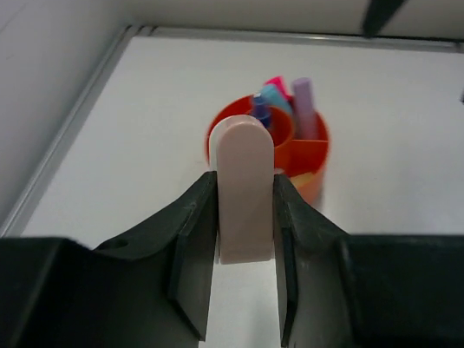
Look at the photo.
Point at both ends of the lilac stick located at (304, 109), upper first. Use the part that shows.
(301, 78) and (307, 140)
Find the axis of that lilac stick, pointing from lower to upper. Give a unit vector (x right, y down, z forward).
[-0.18, -0.83, -0.53]
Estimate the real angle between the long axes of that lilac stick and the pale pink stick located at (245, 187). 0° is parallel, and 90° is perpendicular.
19°
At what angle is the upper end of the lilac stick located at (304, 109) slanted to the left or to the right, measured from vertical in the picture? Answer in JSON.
{"direction": "left", "degrees": 5}
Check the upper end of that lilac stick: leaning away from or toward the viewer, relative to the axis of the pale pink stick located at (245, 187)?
Toward
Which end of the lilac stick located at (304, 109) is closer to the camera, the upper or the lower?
The upper end
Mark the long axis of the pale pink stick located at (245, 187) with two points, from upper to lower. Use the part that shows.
(242, 115) and (248, 262)
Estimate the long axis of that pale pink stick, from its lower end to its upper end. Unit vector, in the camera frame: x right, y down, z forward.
[-0.05, -0.96, -0.27]
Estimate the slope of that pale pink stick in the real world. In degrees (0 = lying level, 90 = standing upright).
45°
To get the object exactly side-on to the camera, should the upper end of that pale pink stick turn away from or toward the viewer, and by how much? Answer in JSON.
{"turn": "away", "degrees": 19}
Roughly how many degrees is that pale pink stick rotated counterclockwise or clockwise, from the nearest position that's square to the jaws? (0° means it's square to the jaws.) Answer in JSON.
{"direction": "CCW", "degrees": 2}
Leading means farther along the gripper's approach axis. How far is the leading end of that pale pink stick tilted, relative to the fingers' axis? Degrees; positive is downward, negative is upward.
-50
